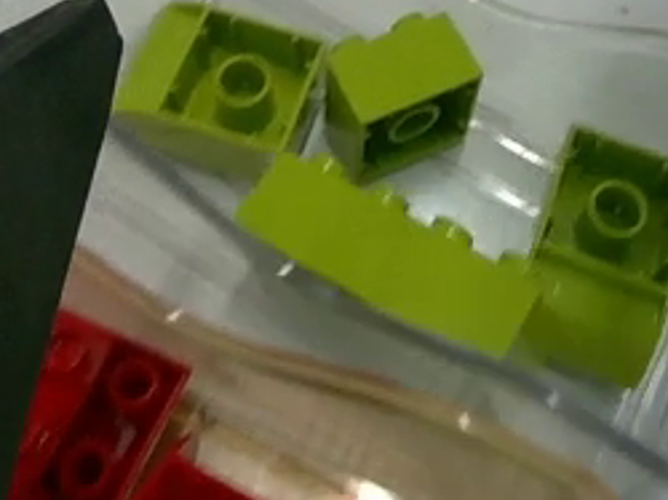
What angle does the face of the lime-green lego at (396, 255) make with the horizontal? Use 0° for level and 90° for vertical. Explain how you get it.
Normal (right, down, forward): [-0.01, -0.37, -0.93]
Up: [0.01, -0.35, -0.94]
Result: 2 degrees
